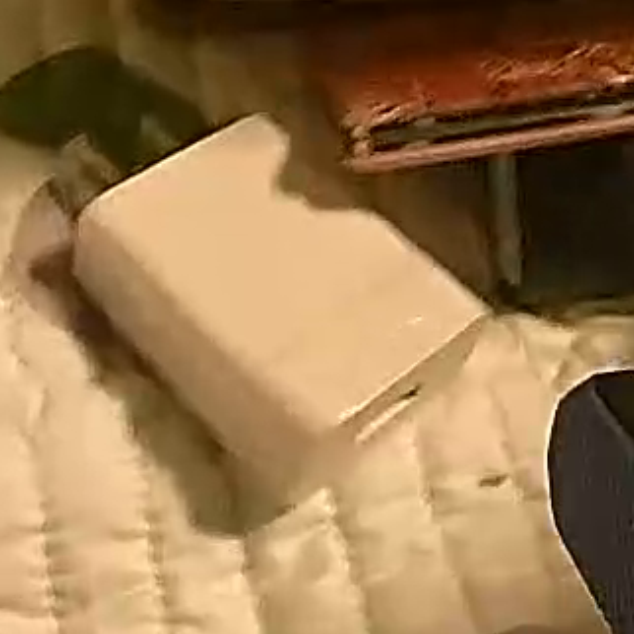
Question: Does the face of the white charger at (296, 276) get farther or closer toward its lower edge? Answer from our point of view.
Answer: Closer

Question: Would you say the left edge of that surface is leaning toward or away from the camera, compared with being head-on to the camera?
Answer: Toward

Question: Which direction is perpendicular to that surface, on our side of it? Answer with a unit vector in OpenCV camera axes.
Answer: [0.19, -0.51, -0.84]

